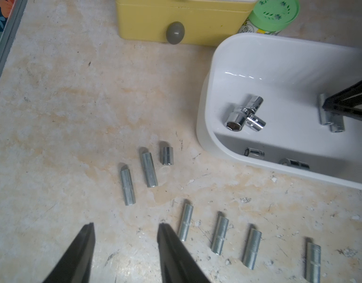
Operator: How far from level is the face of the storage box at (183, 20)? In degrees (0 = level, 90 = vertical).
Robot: 88°
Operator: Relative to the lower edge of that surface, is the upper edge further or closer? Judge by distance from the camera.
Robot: closer
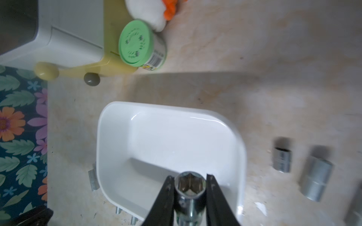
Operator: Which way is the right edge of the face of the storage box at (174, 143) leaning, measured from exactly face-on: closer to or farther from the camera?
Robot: closer to the camera
